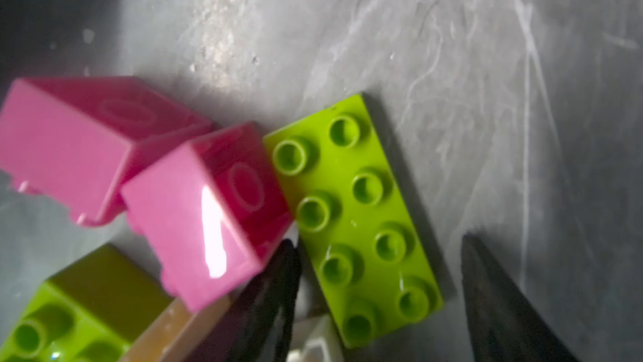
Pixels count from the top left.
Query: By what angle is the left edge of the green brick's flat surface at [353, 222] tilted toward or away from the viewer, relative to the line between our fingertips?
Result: 0 degrees
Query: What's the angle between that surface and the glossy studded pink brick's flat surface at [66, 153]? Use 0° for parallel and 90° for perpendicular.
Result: 1 degree
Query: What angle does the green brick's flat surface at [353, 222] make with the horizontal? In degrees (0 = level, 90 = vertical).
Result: 3 degrees
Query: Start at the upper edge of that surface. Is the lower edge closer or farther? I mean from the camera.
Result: farther
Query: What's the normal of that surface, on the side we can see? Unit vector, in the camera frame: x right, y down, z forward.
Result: [-0.15, 0.28, -0.95]
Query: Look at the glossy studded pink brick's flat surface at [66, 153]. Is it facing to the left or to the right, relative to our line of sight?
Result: left
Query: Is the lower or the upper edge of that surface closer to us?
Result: upper
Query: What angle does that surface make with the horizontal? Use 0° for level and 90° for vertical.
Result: 2 degrees
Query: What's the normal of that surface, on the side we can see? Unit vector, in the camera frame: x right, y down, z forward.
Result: [-0.17, 0.30, -0.94]
